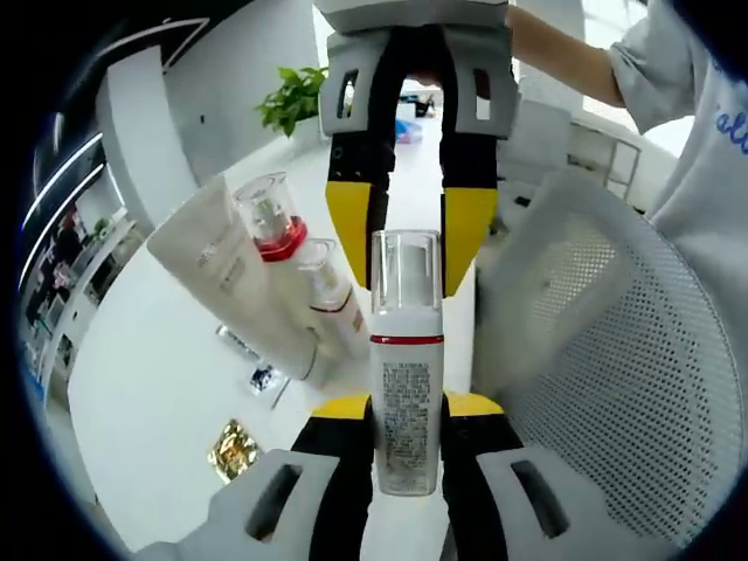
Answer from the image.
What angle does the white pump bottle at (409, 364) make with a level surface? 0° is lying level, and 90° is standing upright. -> 39 deg
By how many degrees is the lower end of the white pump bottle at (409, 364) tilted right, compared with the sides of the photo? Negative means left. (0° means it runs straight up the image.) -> 1
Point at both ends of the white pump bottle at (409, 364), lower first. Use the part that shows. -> (410, 496) and (406, 229)
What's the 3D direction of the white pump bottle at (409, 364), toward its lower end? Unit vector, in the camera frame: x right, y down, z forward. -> [0.01, 1.00, -0.08]
